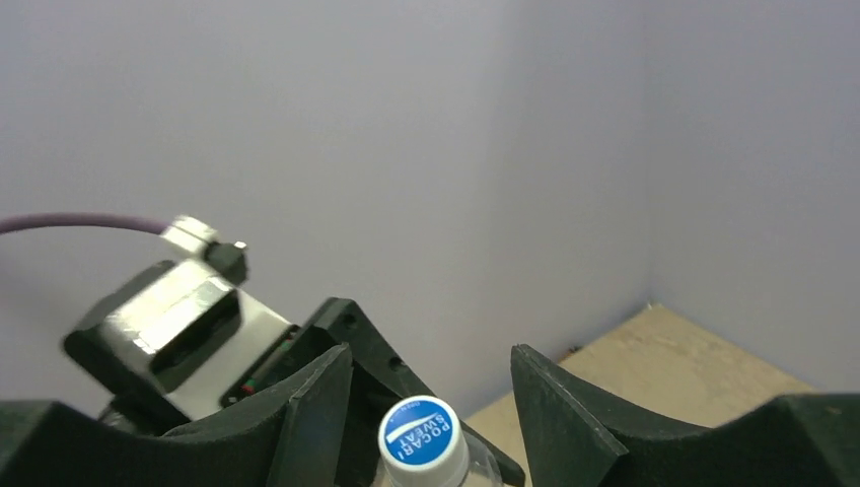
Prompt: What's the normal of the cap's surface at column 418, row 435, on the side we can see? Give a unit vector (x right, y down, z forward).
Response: [-0.19, -0.73, -0.66]

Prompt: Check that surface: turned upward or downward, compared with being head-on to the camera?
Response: Up

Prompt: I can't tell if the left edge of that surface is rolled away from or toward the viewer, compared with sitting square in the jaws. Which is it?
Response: Away

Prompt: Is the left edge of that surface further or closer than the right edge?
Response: Further

